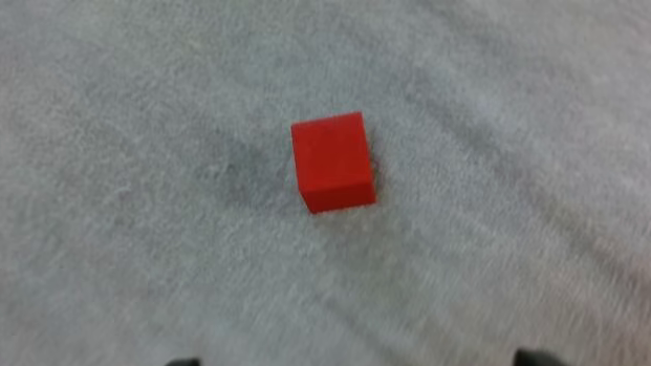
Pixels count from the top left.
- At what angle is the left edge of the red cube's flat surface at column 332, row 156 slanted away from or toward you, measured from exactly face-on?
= 7° away from me.
